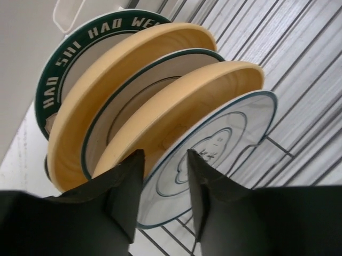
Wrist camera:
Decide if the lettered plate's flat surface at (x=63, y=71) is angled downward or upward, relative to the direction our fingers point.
Down.
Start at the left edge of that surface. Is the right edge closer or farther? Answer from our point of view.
Farther.
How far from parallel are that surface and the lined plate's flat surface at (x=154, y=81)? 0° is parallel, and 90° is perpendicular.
14 degrees.
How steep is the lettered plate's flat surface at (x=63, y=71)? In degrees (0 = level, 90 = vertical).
80 degrees.
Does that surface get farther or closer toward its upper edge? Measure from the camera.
Closer.
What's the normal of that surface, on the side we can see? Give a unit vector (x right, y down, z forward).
[0.67, 0.65, -0.37]
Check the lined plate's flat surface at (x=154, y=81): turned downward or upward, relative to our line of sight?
Down.
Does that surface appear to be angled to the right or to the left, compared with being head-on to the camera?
Right.
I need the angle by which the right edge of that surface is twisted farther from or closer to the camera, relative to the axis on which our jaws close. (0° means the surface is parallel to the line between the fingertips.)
33 degrees farther.
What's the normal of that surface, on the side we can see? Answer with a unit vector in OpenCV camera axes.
[0.54, 0.62, -0.56]
